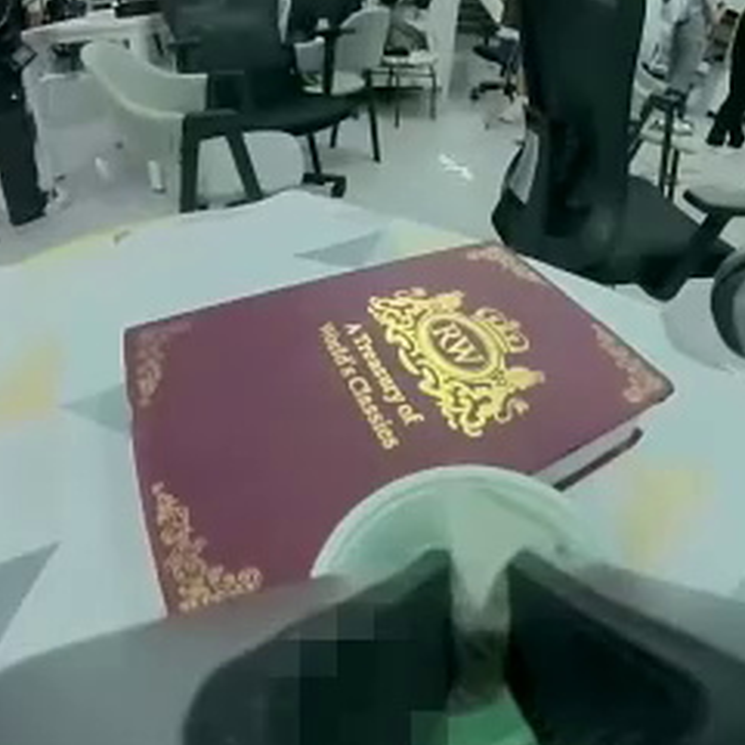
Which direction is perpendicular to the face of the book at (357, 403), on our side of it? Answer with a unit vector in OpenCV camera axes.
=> [-0.01, -0.70, -0.72]
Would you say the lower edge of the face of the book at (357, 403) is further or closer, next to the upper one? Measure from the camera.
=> Closer.
